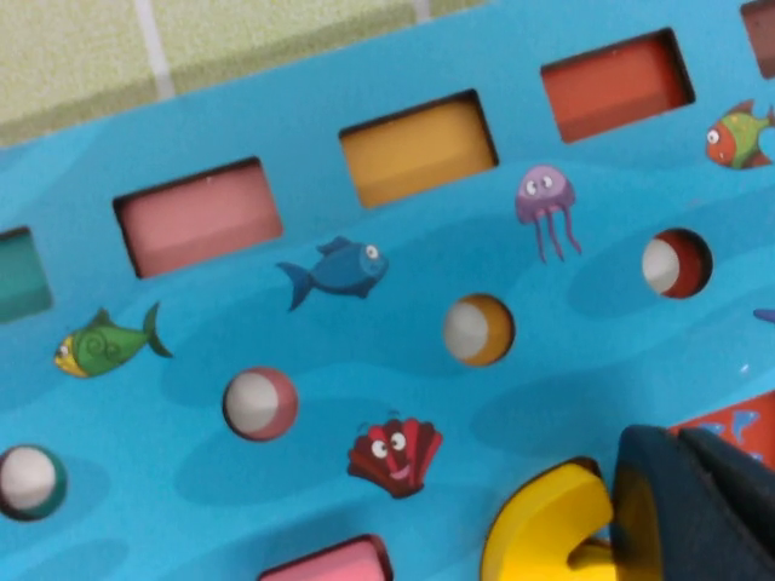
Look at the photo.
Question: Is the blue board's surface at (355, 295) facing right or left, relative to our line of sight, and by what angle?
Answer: Right by 2 deg

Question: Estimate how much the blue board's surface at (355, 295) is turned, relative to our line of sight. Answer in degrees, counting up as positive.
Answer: 3

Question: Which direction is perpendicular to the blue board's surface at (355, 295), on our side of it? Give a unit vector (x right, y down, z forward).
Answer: x=0.08, y=-0.06, z=-0.99

